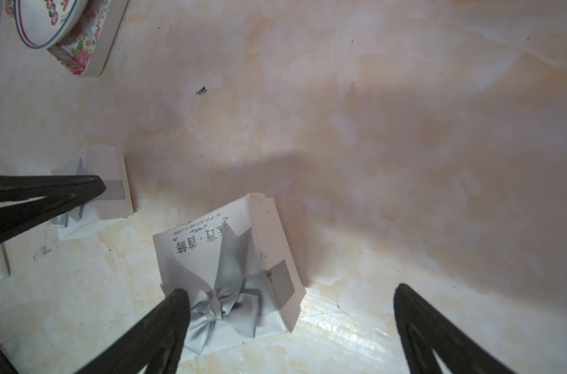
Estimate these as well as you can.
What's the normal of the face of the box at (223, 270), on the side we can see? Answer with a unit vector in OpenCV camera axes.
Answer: x=-0.29, y=-0.12, z=-0.95
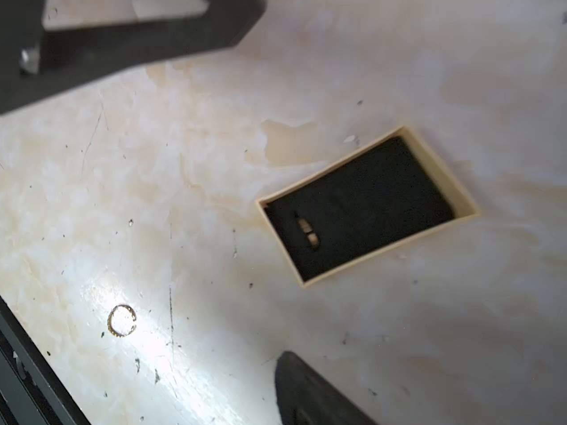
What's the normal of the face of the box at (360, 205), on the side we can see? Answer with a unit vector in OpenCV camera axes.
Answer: x=0.03, y=-0.19, z=-0.98
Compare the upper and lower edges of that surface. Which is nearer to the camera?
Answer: The lower edge
